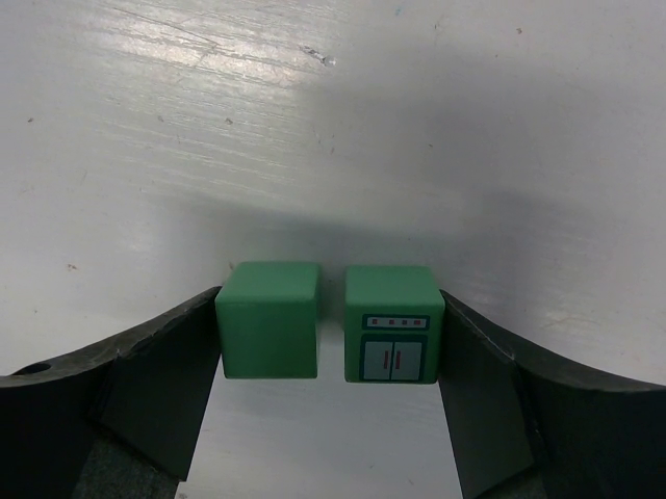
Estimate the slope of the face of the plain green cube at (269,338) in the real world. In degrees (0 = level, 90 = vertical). 3 degrees
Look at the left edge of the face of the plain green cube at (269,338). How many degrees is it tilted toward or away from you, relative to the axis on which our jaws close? 3 degrees toward
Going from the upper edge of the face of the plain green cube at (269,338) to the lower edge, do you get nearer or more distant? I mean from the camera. More distant
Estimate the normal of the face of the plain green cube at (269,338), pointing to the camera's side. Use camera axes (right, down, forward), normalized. (0.02, 0.29, -0.96)
